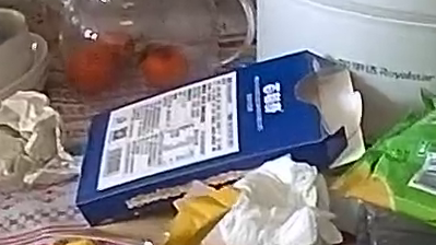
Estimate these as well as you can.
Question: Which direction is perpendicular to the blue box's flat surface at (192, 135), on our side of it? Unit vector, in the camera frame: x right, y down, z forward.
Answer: x=-0.32, y=-0.71, z=-0.63

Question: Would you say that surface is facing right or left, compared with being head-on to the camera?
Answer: Left

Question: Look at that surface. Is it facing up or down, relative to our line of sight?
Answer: Up

